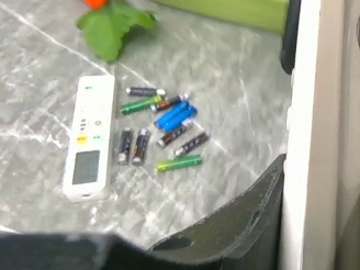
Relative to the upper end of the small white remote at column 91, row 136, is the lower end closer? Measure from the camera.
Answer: yes
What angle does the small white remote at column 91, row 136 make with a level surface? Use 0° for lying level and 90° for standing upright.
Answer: 1°
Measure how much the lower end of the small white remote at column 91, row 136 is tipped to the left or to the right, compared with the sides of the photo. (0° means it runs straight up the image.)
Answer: left by 7°
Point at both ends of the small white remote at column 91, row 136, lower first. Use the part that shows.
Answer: column 83, row 200 and column 99, row 73
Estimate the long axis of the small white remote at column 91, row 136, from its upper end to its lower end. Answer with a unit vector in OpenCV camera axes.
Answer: [0.03, 0.80, -0.60]
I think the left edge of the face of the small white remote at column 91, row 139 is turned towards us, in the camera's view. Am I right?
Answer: no
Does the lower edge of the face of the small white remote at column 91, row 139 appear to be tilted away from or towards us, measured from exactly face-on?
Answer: towards
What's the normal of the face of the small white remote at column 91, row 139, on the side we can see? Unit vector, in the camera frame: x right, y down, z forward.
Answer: [-0.13, -0.59, -0.80]
